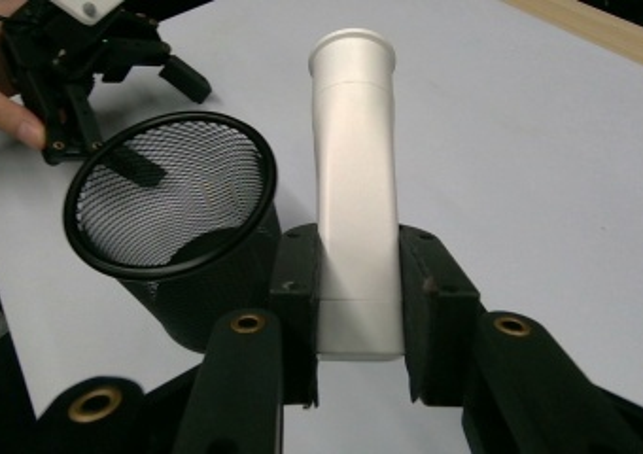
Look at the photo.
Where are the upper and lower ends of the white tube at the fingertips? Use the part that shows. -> 353,28 and 360,358
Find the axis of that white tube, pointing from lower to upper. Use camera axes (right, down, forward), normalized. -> [0.01, -0.93, 0.36]
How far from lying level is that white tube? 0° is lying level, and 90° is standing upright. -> 13 degrees
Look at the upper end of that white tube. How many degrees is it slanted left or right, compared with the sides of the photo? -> 1 degree left
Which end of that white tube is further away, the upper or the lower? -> the upper end
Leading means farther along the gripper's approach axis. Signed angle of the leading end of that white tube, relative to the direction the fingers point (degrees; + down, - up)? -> -51
